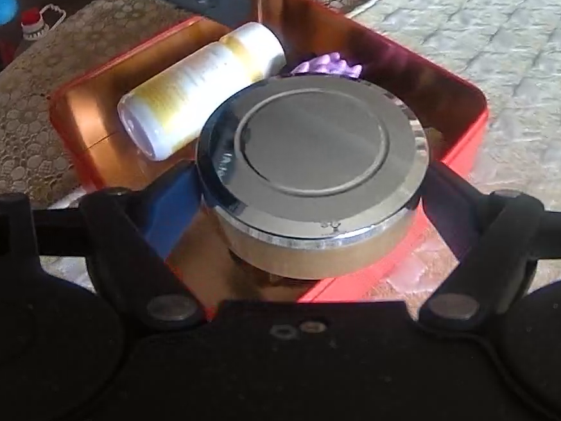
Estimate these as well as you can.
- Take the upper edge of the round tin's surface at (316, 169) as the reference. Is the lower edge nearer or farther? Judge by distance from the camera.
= nearer
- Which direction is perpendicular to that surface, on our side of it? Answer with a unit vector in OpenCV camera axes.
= (-0.05, -0.49, -0.87)
